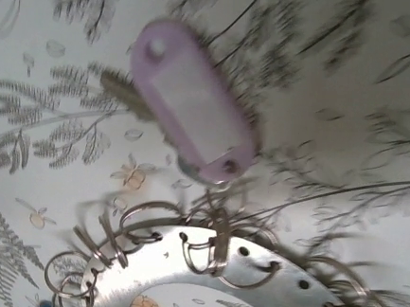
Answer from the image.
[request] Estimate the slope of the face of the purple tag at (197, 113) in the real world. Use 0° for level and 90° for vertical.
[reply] 6 degrees.
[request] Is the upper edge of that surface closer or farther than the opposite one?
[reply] Closer.
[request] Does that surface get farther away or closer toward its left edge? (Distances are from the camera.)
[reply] Farther away.
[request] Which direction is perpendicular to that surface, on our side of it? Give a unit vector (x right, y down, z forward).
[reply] (-0.43, 0.30, -0.85)
